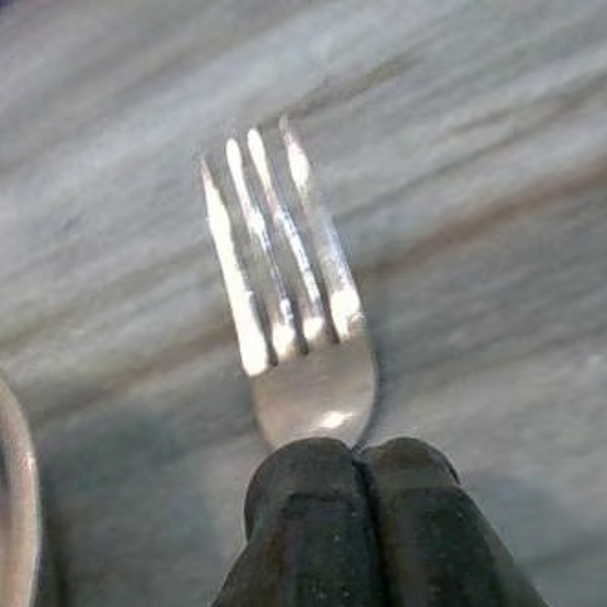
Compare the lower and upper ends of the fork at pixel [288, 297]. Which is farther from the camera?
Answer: upper
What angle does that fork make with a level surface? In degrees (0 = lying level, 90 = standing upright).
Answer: 1 deg
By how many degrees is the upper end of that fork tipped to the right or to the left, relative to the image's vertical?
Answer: 20 deg left
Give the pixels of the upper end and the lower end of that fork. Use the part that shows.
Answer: [229, 135] and [343, 448]
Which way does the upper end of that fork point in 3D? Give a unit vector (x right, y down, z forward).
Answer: x=-0.23, y=-0.60, z=0.77
